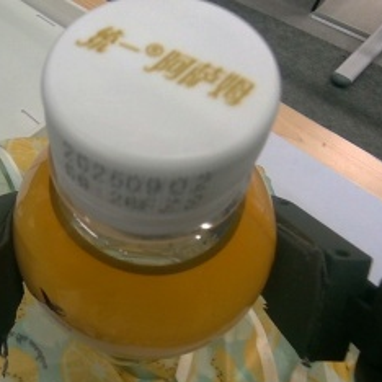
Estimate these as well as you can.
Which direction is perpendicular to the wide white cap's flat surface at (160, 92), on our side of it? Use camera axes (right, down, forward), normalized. x=0.19, y=-0.43, z=-0.88
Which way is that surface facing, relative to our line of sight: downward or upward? Up
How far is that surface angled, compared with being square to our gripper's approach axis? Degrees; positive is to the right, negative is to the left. -3
